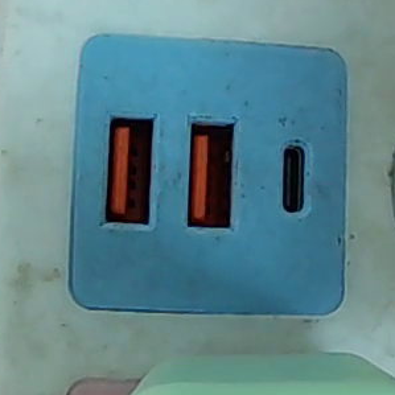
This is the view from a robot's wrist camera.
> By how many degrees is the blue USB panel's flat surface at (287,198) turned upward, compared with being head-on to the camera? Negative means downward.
7
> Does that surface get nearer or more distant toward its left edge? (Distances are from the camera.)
nearer
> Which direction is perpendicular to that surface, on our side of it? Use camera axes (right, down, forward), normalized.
(0.12, -0.12, -0.98)
